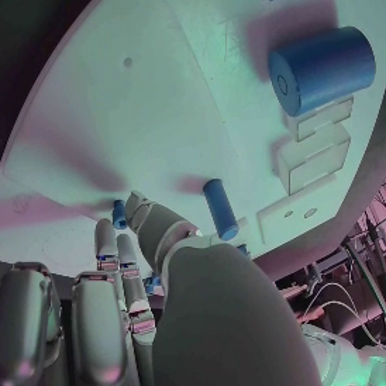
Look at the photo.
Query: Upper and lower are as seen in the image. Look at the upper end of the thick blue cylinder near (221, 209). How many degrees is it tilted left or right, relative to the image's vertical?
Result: left by 20°
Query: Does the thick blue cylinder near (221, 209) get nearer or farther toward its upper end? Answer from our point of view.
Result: farther
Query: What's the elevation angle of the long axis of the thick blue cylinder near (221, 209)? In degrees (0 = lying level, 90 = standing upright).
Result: 87°
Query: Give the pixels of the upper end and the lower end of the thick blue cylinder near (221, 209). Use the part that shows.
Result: (210, 181) and (231, 238)
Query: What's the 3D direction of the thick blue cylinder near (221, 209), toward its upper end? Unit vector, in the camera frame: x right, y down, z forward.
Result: [-0.28, -0.72, 0.63]
